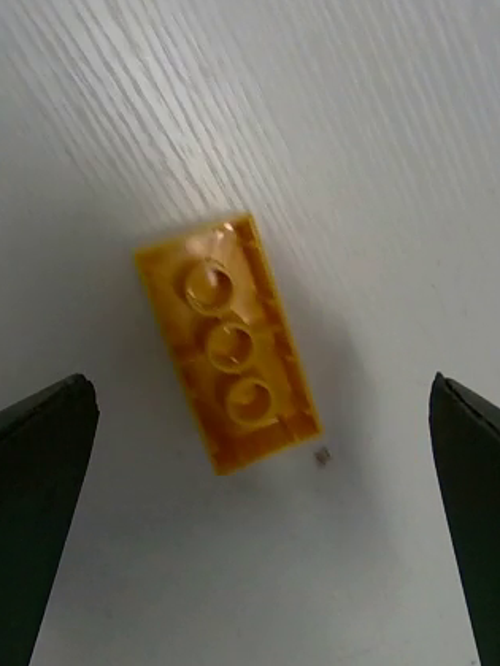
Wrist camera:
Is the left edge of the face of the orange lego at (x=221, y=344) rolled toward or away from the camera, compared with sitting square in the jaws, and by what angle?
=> toward by 9 deg
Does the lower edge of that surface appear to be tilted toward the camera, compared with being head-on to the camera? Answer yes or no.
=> no
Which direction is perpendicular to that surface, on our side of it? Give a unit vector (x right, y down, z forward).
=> [0.09, 0.18, -0.98]
